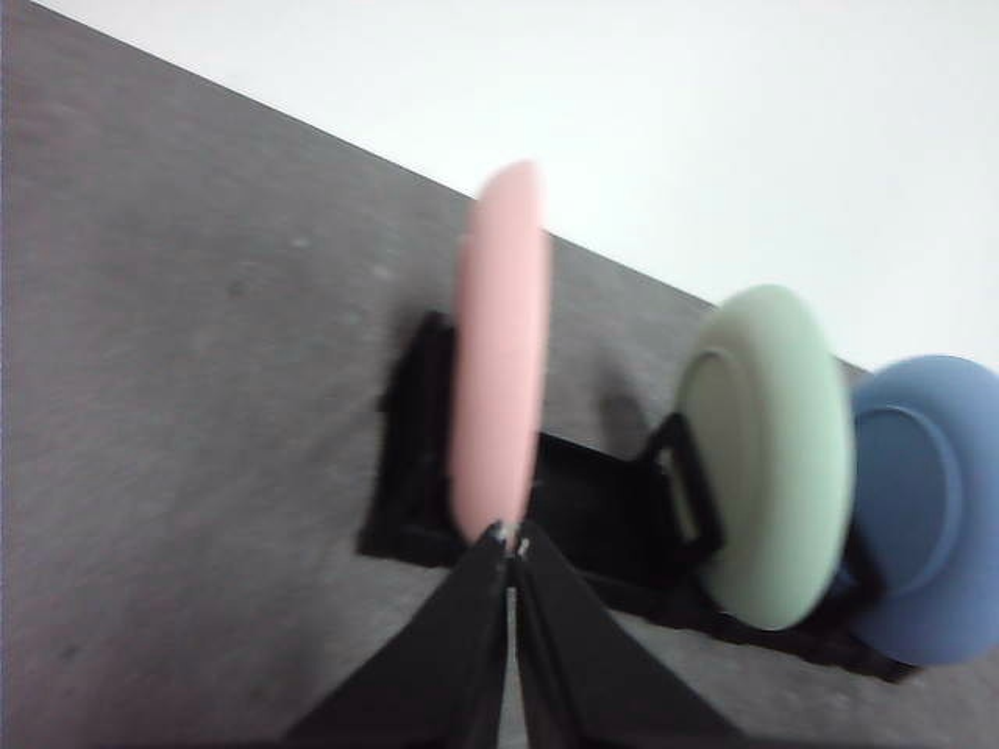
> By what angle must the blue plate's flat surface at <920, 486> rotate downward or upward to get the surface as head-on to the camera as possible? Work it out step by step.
Normal (right, down, forward): x=-0.98, y=-0.13, z=-0.17
Result: turn it down by 6°
